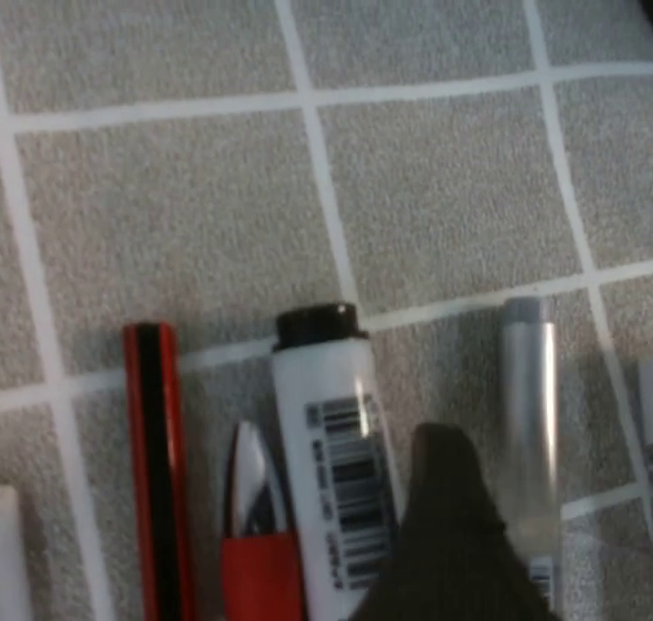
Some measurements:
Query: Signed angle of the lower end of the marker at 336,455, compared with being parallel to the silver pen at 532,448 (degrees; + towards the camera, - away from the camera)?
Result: -1
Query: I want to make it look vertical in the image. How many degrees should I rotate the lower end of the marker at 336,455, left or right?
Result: Turn it left by 6 degrees.
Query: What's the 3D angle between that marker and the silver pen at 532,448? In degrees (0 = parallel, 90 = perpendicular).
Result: 7 degrees.
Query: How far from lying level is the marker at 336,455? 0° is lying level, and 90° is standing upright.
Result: 0 degrees.
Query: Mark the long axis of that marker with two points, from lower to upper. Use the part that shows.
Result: 354,619 and 320,305
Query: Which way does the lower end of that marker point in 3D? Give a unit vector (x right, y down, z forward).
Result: (0.11, 0.98, -0.14)
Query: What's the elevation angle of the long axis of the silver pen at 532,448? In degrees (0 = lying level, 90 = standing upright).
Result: 1 degree.
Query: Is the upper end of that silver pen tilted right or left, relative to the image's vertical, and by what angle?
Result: Left by 2 degrees.
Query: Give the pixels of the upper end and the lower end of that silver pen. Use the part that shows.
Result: 527,297 and 538,609
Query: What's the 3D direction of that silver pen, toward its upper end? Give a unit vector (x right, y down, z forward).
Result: (0.01, -0.99, 0.16)
